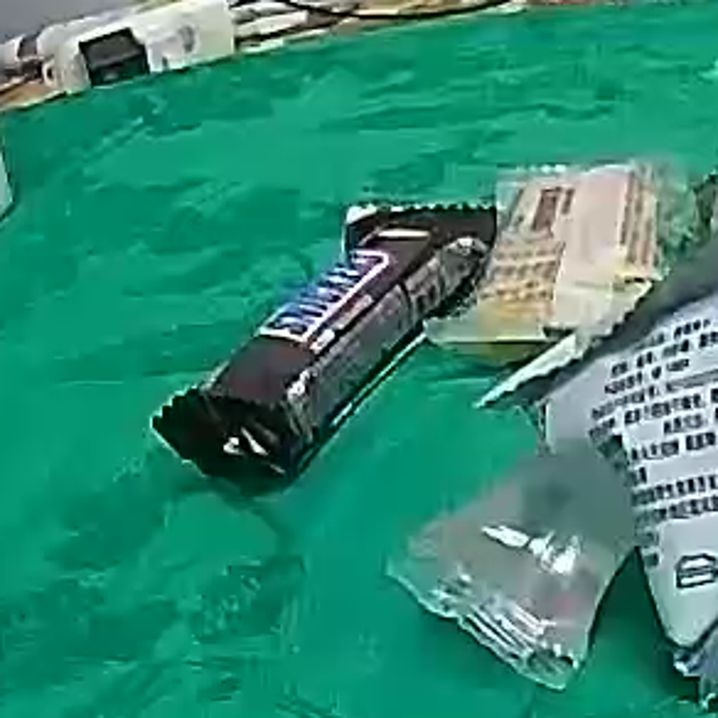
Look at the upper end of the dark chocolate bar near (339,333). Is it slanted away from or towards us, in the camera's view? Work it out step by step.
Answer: Ends: upper (482,197); lower (204,478)
Axis, lower to upper (right, down, forward): [0.38, -0.43, 0.82]
Result: away
